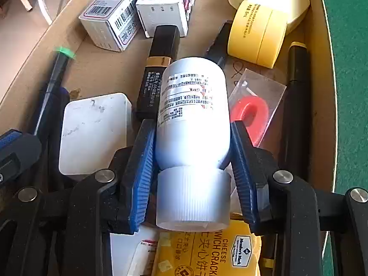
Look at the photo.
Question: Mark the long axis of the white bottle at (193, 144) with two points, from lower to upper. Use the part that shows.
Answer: (196, 231) and (190, 57)

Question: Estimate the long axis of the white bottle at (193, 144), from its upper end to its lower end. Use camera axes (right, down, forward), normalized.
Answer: (0.02, 0.96, -0.27)

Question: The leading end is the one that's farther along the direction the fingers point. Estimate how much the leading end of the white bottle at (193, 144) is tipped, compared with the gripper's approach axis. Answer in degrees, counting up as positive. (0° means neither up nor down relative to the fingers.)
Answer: 43

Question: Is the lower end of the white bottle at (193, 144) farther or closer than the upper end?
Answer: closer

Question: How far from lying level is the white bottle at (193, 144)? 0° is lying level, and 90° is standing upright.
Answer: 7 degrees

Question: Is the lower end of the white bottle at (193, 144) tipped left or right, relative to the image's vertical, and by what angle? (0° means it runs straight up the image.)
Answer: 2 degrees right

